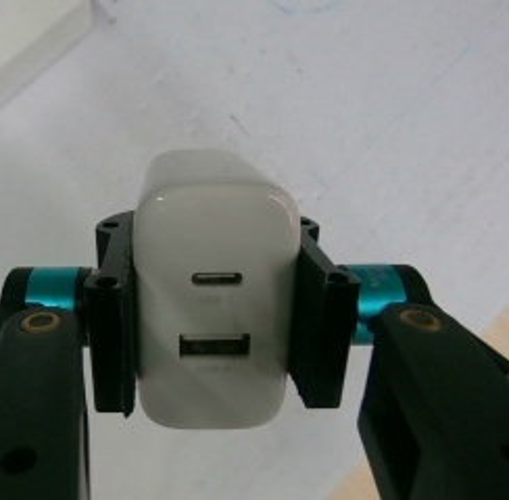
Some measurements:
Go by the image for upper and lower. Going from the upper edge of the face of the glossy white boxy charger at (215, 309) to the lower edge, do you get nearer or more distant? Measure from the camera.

More distant

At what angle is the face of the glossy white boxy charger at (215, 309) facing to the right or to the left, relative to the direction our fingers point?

0°

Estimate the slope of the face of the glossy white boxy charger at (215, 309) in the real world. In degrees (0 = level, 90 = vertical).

20°

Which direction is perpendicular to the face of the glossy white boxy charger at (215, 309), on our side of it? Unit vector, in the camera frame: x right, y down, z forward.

x=0.21, y=0.28, z=-0.94

